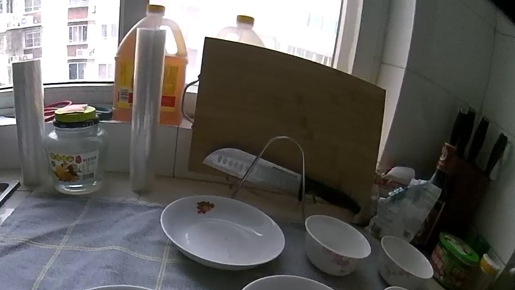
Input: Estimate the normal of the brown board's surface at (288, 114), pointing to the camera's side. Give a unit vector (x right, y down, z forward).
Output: [0.20, -0.01, -0.98]
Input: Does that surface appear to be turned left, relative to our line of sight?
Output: No.
